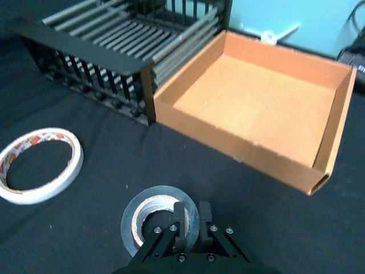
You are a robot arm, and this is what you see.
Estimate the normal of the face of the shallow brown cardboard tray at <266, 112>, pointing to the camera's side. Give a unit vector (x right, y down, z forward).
(-0.01, -0.64, -0.77)
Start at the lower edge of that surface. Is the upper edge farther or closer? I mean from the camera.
Farther.
